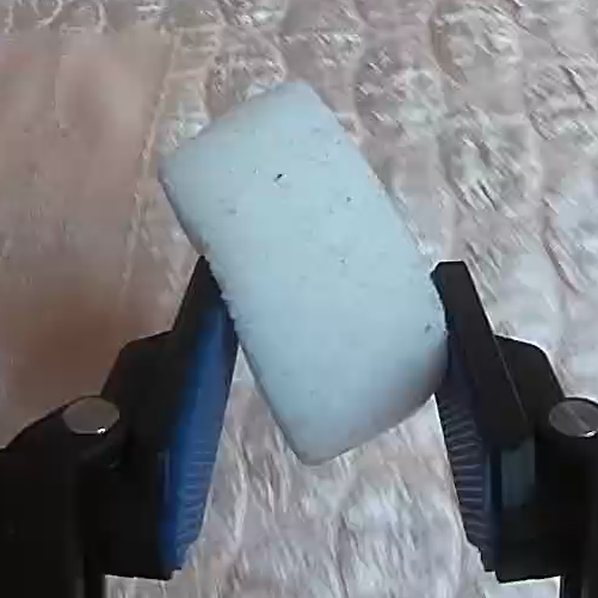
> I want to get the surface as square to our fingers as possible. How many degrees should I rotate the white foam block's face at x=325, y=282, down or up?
turn it down by 45 deg
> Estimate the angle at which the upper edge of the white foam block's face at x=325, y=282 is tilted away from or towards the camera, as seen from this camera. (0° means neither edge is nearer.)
away by 15 deg
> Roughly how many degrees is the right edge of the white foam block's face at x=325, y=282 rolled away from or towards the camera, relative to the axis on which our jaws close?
0 deg
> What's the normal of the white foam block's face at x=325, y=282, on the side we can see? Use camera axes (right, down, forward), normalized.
[-0.02, -0.23, -0.97]
